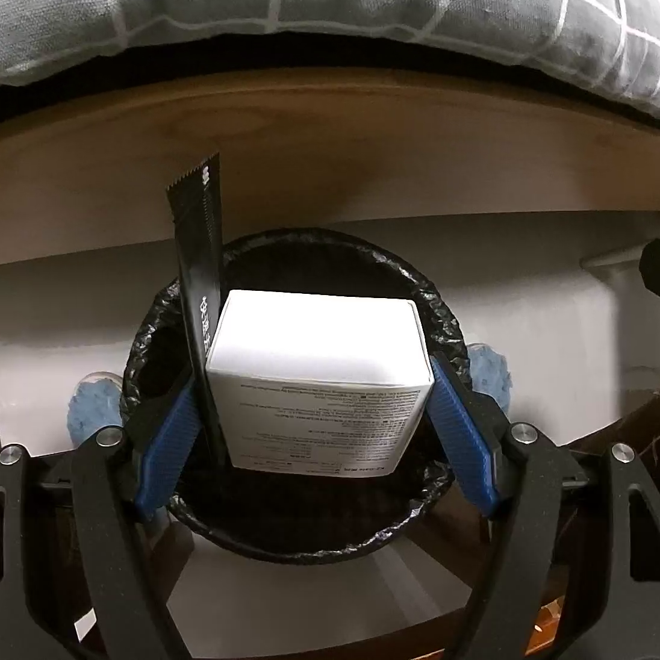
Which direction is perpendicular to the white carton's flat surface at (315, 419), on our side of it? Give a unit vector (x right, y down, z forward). x=-0.02, y=0.65, z=-0.76
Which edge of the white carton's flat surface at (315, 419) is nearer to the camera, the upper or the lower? upper
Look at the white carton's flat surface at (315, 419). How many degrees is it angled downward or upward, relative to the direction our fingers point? down by 16°
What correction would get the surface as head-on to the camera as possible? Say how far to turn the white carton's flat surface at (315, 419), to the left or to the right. turn it right by 5°
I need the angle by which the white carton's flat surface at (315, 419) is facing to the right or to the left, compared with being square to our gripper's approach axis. left by 4°
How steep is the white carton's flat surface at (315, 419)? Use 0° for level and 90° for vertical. 46°
